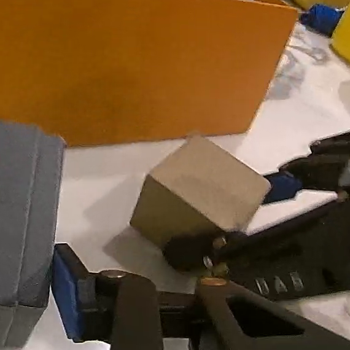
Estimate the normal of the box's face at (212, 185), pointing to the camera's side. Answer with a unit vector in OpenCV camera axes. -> x=0.29, y=-0.71, z=-0.64
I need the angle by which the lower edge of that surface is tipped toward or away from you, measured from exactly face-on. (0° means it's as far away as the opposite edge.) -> 48 degrees toward me
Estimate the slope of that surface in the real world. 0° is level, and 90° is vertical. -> 3 degrees
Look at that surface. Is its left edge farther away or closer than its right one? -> closer
